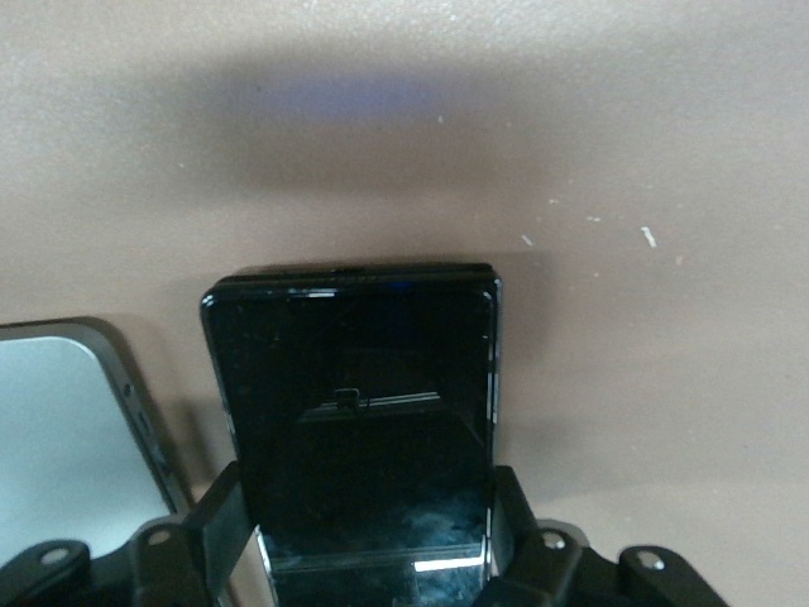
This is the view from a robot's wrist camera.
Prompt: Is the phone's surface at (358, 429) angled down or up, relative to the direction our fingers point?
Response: Down

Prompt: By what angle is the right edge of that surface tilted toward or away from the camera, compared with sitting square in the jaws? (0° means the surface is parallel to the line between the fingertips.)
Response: 0 deg

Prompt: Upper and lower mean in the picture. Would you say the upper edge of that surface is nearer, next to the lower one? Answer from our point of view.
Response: Yes

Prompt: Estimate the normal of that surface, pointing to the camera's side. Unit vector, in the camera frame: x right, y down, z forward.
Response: (0.01, 0.37, -0.93)

